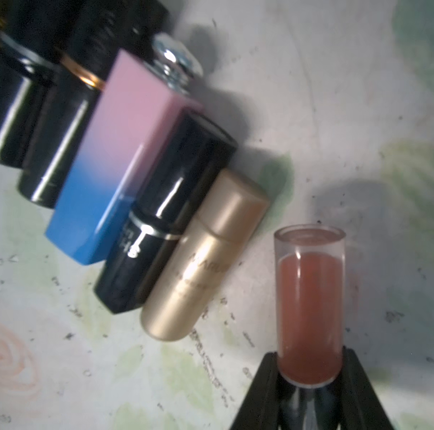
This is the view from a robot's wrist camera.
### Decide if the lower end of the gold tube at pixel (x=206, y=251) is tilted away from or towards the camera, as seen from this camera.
Away.

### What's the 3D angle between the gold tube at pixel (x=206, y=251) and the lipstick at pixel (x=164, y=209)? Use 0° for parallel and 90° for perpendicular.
2°.

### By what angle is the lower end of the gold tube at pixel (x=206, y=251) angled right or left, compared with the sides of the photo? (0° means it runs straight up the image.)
31° left.

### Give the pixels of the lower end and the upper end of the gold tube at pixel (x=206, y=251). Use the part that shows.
(x=154, y=338) and (x=250, y=180)

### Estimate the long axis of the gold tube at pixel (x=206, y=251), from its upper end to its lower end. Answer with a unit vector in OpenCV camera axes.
(-0.49, 0.80, 0.34)

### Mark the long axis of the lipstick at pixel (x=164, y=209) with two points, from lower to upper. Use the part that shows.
(x=105, y=310) and (x=215, y=124)

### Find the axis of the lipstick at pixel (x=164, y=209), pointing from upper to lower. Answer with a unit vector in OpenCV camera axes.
(-0.51, 0.78, 0.36)

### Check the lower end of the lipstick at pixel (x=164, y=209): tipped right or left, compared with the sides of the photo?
Left.

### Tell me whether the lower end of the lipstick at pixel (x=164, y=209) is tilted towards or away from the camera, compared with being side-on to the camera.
Away.

